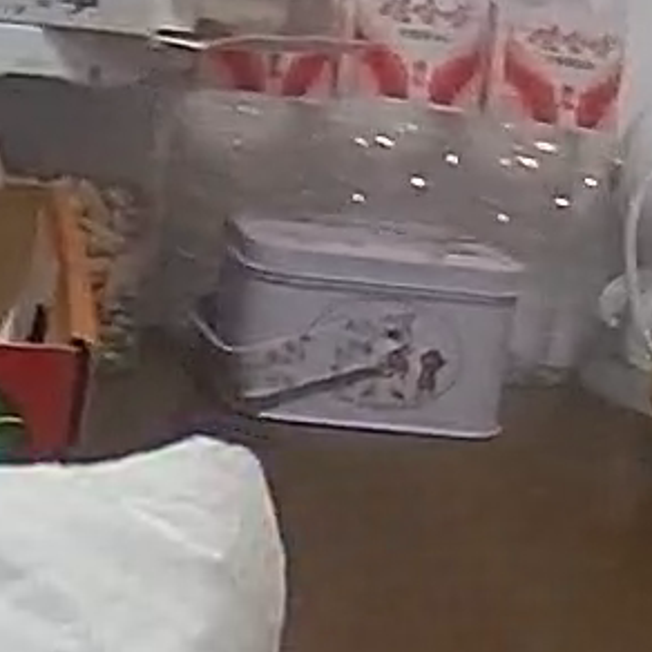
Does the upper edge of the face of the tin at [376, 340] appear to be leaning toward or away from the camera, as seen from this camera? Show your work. Normal (right, down, forward): [0.24, 0.17, -0.96]
Result: Toward the camera
